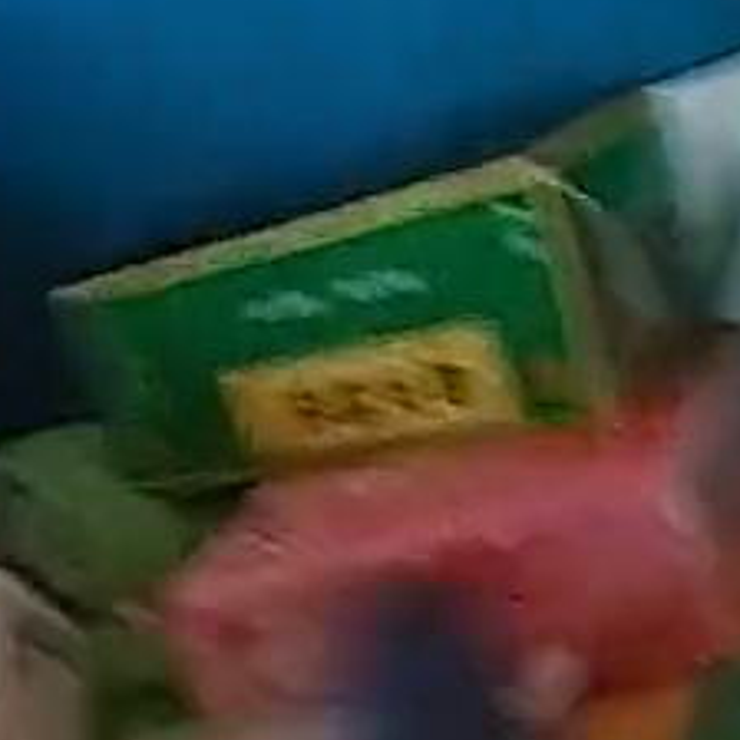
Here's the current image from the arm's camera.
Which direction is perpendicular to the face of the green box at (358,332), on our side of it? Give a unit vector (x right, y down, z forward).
[-0.64, 0.26, -0.72]

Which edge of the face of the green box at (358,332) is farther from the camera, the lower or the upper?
Lower

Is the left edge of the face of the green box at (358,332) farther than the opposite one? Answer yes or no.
Yes

